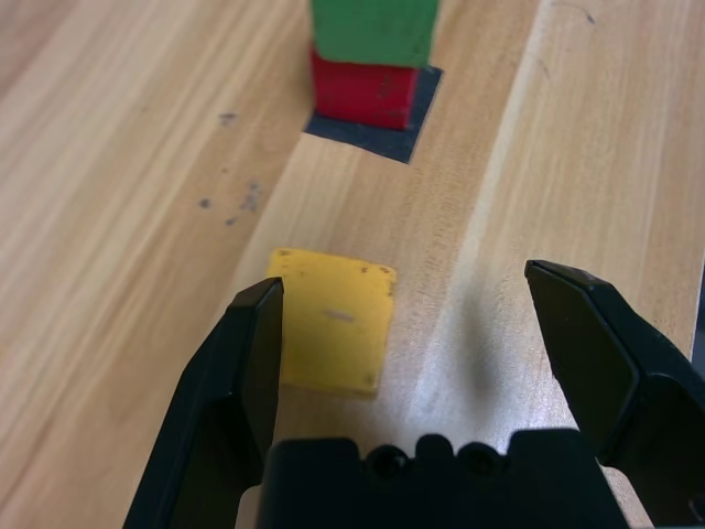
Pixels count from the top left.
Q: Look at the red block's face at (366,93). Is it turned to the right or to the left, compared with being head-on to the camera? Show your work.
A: Normal (right, down, forward): [-0.21, 0.92, -0.32]
Result: Left.
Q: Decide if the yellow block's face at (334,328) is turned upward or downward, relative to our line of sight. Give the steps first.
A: Normal (right, down, forward): [-0.02, -0.29, -0.96]
Result: Up.
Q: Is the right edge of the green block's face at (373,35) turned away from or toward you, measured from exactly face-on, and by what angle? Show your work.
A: Normal (right, down, forward): [-0.14, 0.92, -0.38]
Result: Toward by 9 deg.
